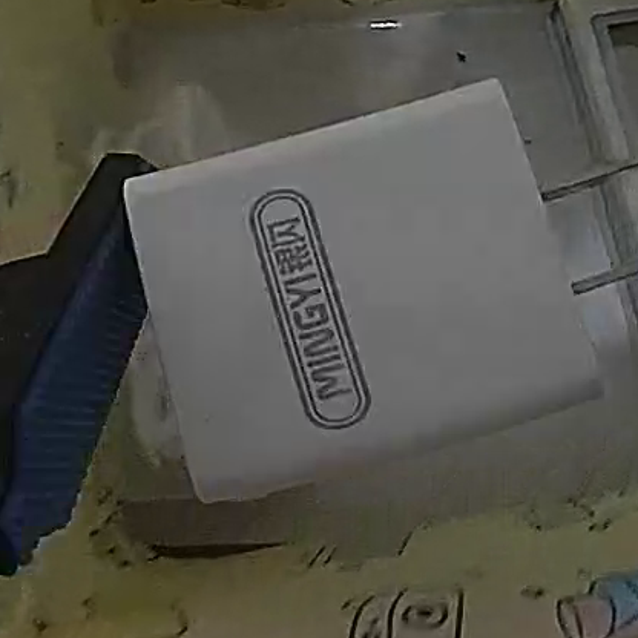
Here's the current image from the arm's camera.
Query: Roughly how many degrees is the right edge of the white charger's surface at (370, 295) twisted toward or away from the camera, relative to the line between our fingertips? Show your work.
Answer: Normal (right, down, forward): x=-0.09, y=-0.09, z=-0.99
Line between the fingertips: x=1.00, y=0.02, z=-0.07
Result: toward the camera by 1°
